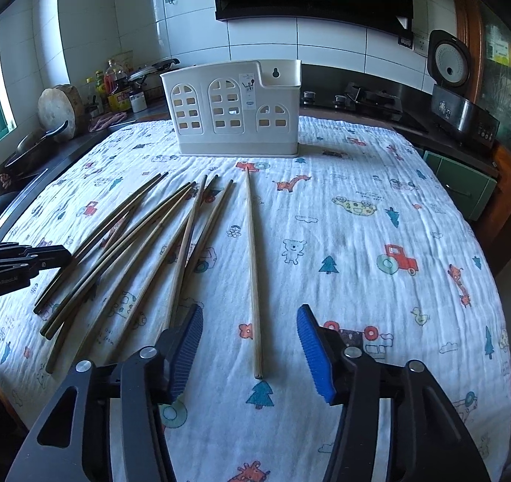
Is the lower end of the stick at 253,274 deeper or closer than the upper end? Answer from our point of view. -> closer
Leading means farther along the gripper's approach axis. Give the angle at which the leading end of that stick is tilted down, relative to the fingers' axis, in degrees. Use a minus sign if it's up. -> -34
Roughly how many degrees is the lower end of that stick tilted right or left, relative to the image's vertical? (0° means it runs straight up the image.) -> right by 3°
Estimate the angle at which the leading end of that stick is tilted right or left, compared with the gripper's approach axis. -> left by 2°
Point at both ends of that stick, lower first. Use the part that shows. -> 259,379 and 247,169
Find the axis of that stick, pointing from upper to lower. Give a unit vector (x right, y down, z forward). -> x=0.05, y=0.72, z=-0.69
